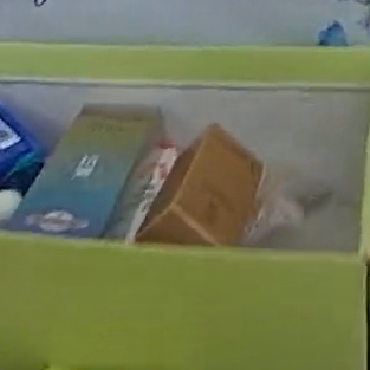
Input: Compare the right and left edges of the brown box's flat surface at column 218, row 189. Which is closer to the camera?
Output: the left edge
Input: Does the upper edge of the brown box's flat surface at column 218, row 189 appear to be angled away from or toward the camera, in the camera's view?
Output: away from the camera
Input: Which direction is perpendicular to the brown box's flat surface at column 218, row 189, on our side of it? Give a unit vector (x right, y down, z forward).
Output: (0.52, -0.68, -0.51)
